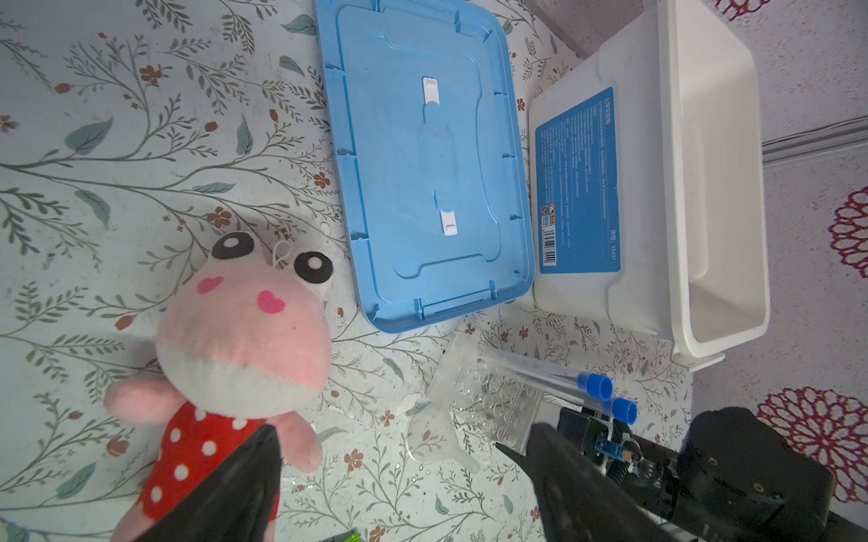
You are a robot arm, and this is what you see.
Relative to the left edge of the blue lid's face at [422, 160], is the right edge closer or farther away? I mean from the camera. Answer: Farther away
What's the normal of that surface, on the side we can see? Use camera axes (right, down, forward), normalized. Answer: x=0.54, y=-0.02, z=-0.84
